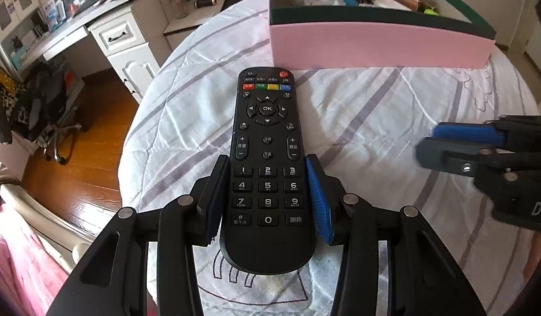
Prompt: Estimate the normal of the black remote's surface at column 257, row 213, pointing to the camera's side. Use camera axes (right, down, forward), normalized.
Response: [0.07, -0.49, -0.87]

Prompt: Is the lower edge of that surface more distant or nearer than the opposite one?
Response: nearer

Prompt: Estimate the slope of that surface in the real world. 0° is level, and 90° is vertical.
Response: 10 degrees

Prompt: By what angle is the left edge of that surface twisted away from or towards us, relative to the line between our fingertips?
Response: towards us by 2 degrees

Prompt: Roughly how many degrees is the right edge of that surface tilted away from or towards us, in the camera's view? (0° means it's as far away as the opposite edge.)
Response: away from us by 1 degree

